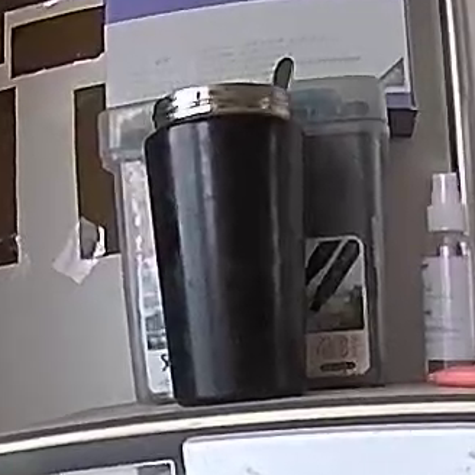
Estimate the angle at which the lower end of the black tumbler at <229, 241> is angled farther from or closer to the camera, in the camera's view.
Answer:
7° closer.
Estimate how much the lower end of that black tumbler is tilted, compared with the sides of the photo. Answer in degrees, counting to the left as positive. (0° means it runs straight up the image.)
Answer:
-5
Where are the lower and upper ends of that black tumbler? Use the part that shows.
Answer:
<243, 401> and <217, 84>
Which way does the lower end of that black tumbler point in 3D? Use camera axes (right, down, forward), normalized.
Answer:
x=0.09, y=0.99, z=-0.12
